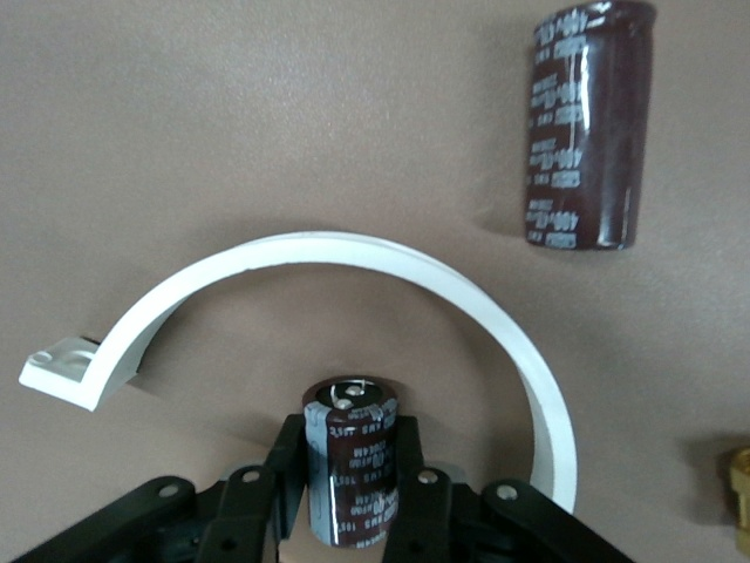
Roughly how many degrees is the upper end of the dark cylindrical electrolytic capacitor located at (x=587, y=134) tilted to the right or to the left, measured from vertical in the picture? 3 deg to the right
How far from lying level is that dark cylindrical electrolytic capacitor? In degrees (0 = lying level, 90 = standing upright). 2 deg
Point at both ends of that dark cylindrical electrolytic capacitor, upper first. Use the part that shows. (x=595, y=2) and (x=580, y=249)
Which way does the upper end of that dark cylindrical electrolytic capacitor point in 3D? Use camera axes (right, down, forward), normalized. (-0.01, -0.99, -0.16)
